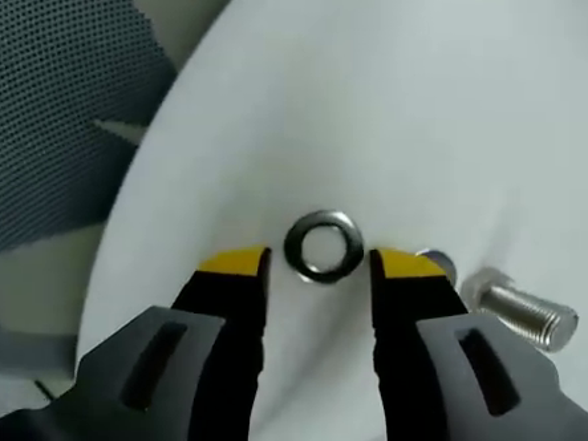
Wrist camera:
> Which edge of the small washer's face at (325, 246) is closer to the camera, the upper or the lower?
Upper.
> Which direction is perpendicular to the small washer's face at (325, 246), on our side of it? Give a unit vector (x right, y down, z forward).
[-0.09, 0.07, -0.99]
